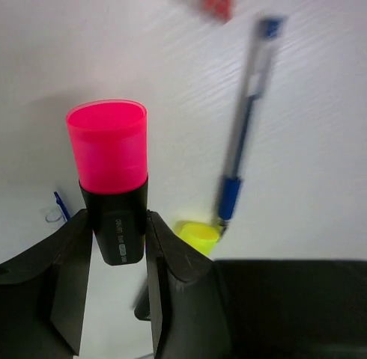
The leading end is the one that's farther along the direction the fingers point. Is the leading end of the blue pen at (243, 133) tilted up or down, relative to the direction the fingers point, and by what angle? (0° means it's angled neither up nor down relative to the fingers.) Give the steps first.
Ends: upper (271, 17); lower (219, 233)
Axis, lower to upper (right, down, forward): [0.12, -0.85, -0.51]
Fingers: [-0.12, -0.76, 0.63]
Result: 72° up
